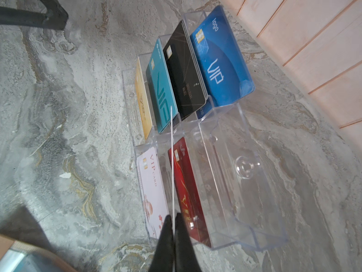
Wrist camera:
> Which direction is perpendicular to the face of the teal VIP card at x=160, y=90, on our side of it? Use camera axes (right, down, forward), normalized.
[-0.81, 0.05, -0.58]
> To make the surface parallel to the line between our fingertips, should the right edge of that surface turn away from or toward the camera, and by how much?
Turn it 58° away from the camera
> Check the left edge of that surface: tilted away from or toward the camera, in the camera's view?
Away from the camera
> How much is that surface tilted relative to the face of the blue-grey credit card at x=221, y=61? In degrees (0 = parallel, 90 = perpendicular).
15°
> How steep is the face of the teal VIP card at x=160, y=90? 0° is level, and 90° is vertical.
66°
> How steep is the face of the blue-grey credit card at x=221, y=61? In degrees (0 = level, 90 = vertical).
51°
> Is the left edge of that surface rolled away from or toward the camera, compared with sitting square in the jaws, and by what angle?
43° away from the camera
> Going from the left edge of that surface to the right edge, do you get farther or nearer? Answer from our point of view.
Nearer
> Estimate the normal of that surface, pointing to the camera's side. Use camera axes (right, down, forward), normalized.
[-0.64, -0.03, -0.77]
